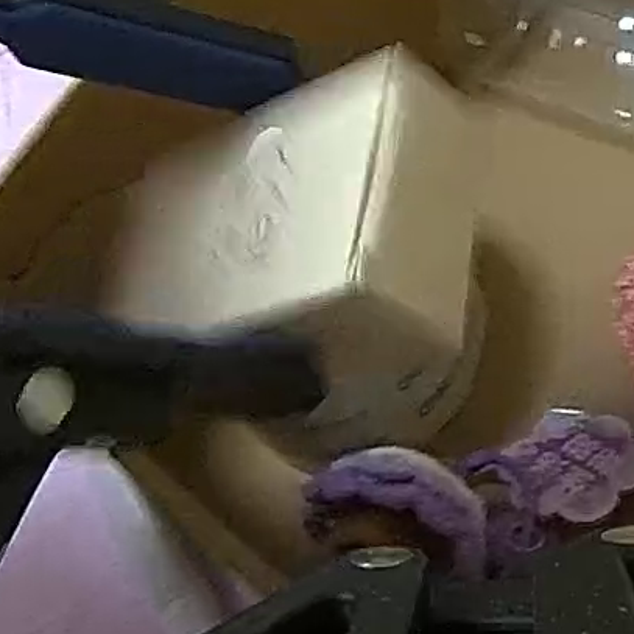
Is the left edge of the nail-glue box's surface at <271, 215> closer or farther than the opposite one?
farther
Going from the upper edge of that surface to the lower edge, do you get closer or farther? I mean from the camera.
closer
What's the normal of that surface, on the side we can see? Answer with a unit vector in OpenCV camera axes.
(-0.69, -0.33, -0.64)
